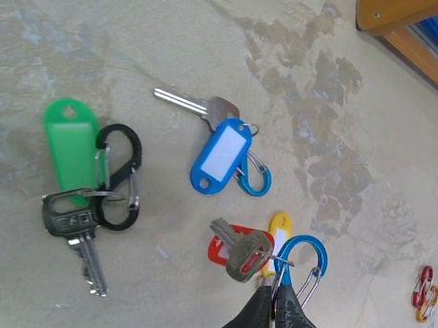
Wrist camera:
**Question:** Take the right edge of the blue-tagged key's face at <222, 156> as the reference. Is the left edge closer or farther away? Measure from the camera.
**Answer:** closer

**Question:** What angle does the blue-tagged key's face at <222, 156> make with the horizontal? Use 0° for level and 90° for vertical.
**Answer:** 15 deg

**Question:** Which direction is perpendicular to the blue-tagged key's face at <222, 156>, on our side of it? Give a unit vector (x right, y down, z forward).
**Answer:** (0.35, 0.05, -0.93)

